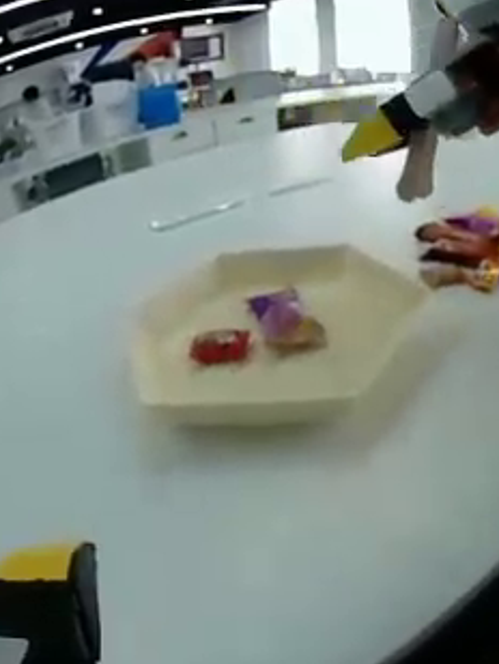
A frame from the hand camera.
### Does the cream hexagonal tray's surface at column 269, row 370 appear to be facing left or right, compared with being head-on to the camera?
Left

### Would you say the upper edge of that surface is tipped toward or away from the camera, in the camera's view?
Away from the camera

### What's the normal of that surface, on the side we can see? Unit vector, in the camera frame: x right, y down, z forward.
(-0.16, -0.82, -0.55)

